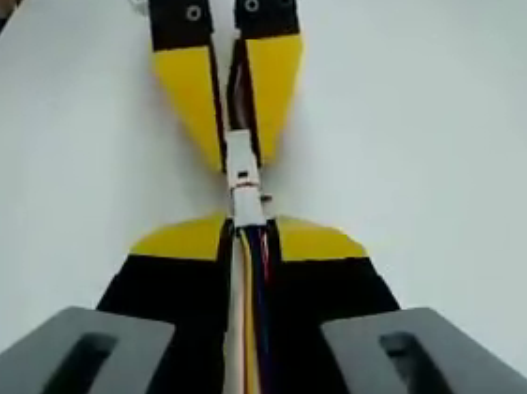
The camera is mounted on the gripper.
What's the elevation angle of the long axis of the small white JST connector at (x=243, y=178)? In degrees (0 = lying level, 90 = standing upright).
9°
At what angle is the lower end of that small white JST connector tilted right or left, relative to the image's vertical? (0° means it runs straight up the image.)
right by 7°
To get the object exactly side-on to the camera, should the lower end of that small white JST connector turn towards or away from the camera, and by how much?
turn it away from the camera by 43°
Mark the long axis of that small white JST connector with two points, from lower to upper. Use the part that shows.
(x=249, y=227) and (x=237, y=130)
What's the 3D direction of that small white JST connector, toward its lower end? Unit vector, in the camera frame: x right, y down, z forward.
[0.13, 0.77, -0.63]
